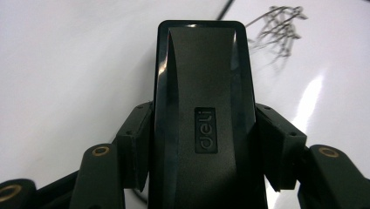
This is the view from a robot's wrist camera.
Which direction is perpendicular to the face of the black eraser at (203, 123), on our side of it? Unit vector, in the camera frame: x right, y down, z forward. x=0.00, y=-0.32, z=-0.95
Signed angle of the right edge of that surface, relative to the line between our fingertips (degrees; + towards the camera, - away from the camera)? 0
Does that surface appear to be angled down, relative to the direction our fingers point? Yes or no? No.
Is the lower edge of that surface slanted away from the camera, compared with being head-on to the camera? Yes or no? No.
